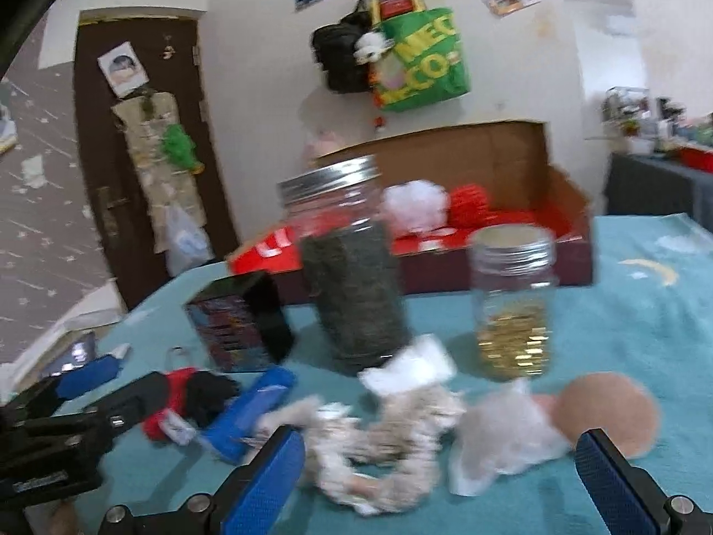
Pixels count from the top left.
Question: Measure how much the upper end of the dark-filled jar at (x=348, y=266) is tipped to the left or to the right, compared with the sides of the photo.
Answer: to the left by 13 degrees

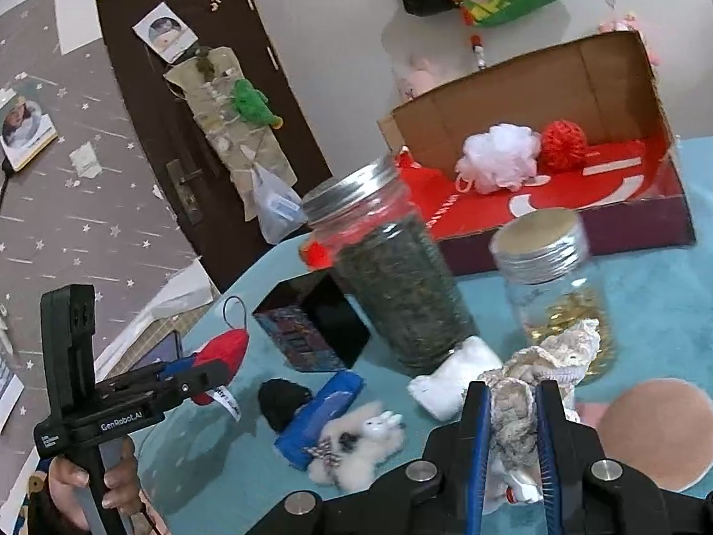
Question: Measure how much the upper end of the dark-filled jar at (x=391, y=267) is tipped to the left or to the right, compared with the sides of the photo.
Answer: to the left by 30 degrees

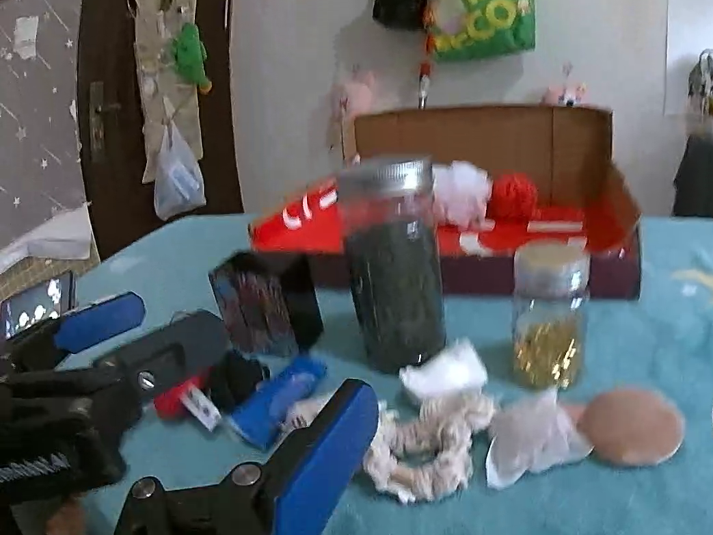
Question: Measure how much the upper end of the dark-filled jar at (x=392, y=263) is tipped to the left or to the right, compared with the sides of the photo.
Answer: to the left by 10 degrees

